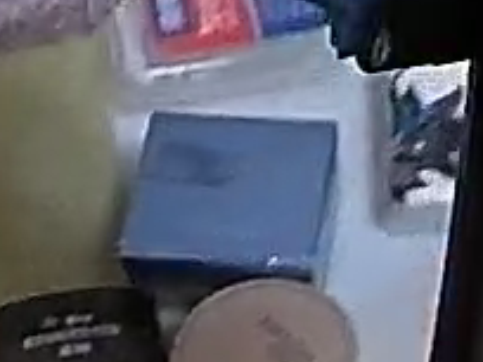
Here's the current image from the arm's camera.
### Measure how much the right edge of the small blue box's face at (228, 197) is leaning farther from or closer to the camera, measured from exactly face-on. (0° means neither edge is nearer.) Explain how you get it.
Normal (right, down, forward): (-0.03, -0.39, -0.92)
Result: closer by 2°

